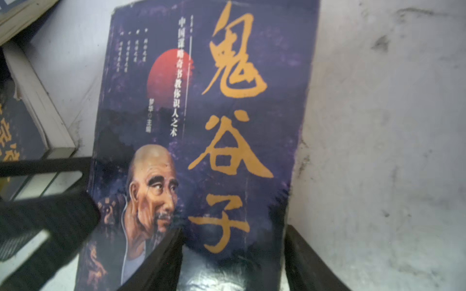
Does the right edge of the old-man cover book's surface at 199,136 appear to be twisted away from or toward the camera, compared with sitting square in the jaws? Toward the camera.
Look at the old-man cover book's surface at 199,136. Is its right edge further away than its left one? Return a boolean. False
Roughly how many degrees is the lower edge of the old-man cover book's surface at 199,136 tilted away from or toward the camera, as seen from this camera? 4° toward the camera.
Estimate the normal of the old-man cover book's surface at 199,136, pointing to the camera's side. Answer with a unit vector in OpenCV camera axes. (-0.31, -0.02, -0.95)
